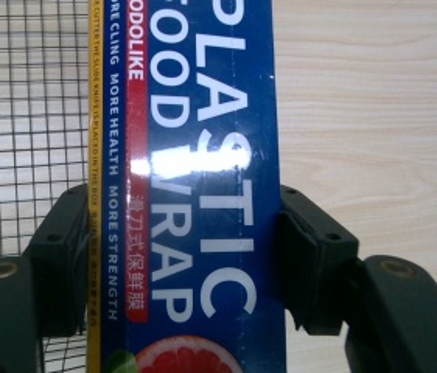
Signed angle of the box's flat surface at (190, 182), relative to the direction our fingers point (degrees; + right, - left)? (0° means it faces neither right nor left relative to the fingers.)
11

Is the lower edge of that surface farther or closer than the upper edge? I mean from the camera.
Closer

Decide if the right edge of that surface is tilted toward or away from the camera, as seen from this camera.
Away

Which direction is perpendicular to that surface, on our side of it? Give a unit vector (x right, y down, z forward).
[0.36, -0.16, -0.92]

